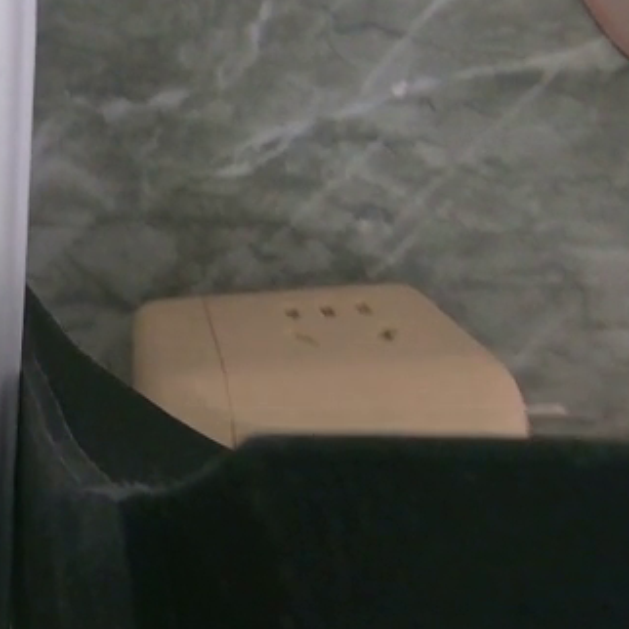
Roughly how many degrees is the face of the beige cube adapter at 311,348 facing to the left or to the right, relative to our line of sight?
6° left.
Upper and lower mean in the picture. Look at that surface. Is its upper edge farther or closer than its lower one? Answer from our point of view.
Farther.
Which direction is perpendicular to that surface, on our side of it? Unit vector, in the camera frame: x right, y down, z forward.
x=-0.04, y=-0.95, z=-0.32
